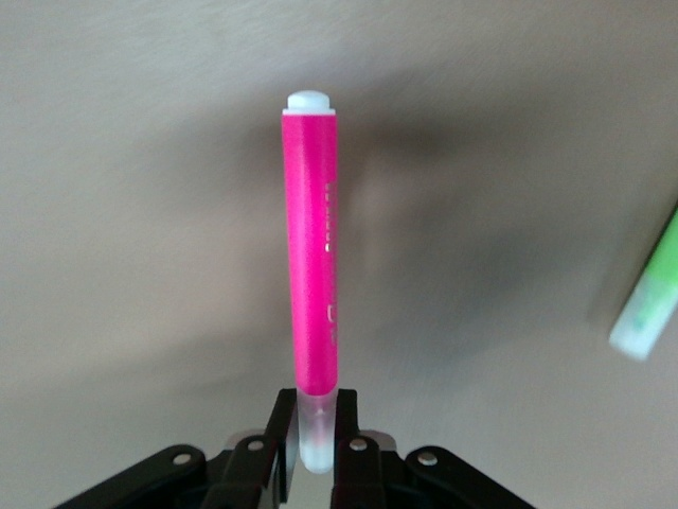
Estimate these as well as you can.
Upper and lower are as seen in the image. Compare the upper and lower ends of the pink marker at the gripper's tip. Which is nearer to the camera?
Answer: Upper
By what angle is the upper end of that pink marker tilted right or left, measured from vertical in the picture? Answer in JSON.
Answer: {"direction": "left", "degrees": 2}
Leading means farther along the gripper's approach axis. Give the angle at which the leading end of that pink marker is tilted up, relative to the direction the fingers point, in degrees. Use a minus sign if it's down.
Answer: -75
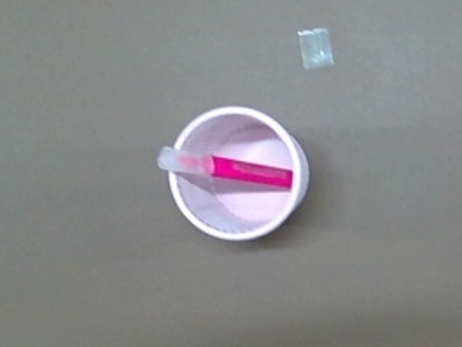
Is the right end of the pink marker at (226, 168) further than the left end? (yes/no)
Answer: Yes
